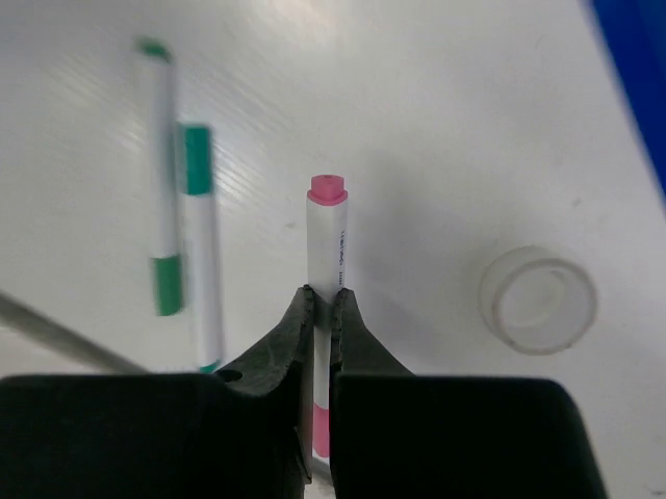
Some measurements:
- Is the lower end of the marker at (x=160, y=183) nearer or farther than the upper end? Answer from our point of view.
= Farther
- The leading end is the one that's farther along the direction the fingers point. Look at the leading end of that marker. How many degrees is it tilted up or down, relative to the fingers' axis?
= Up by 57 degrees
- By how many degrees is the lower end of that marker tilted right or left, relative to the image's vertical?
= Right by 3 degrees
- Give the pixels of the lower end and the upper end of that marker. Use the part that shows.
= (x=168, y=315) and (x=153, y=39)
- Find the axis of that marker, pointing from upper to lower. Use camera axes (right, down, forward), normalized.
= [-0.07, 0.95, 0.30]
